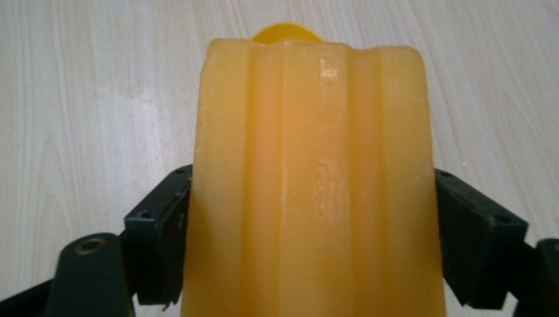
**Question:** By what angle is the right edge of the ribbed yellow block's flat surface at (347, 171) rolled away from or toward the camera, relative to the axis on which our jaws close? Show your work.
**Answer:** Normal (right, down, forward): [0.00, -0.17, -0.98]
Line between the fingertips: [1.00, 0.01, 0.01]
Result: 1 deg toward the camera

